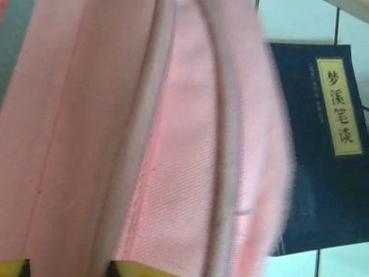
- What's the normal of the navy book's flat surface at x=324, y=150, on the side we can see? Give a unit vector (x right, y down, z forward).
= [0.56, -0.20, -0.80]
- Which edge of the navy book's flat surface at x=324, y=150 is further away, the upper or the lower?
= upper
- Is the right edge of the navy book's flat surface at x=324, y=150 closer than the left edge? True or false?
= false
